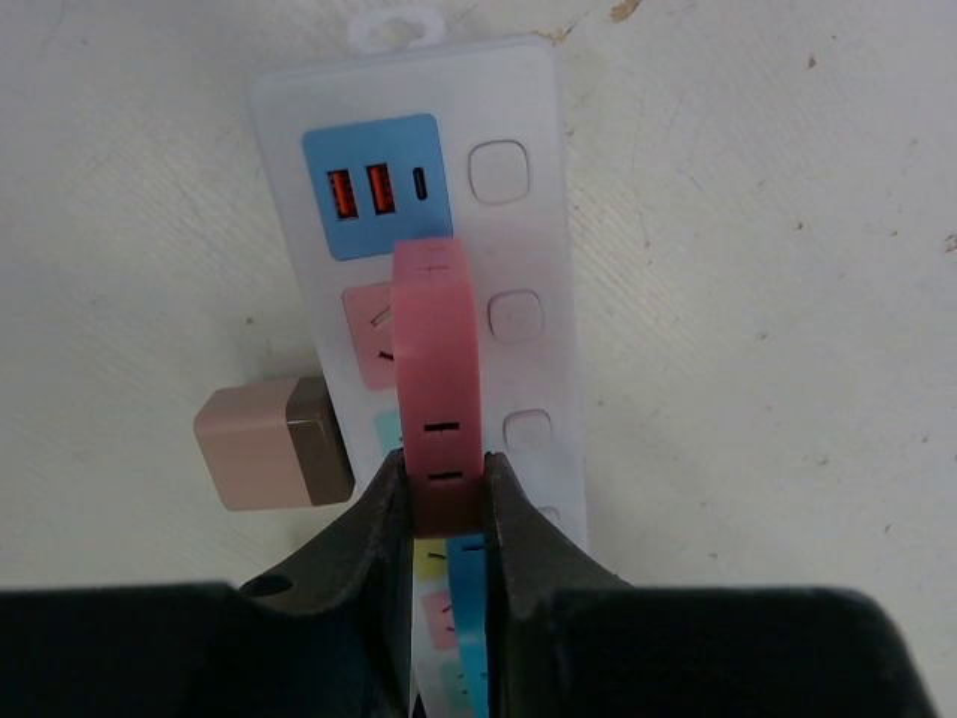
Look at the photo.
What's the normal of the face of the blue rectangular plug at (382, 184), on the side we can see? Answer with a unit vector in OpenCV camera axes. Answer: [0.08, 0.45, -0.89]
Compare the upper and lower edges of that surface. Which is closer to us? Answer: the upper edge
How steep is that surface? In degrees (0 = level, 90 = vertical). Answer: 6 degrees
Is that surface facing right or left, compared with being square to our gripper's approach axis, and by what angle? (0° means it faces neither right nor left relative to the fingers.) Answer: right by 5 degrees
